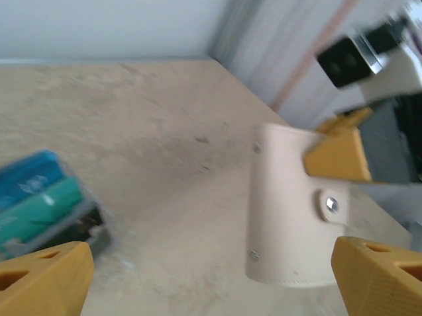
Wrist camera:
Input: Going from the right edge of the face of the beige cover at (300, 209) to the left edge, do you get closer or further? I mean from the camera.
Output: closer
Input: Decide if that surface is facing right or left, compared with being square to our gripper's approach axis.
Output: right
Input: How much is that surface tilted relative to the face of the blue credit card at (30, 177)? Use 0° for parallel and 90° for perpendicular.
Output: 36 degrees
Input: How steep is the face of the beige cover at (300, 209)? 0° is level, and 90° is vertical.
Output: 34 degrees
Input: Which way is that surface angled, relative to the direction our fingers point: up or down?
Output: up
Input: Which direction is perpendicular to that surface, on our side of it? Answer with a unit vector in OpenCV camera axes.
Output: [0.32, -0.17, -0.93]
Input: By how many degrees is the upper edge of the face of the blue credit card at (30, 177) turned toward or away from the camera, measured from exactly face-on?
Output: away by 4 degrees
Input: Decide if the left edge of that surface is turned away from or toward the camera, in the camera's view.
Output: toward
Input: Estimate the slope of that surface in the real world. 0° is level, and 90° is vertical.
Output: 39 degrees
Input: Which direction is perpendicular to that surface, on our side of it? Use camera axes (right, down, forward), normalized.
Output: [0.81, -0.12, -0.58]
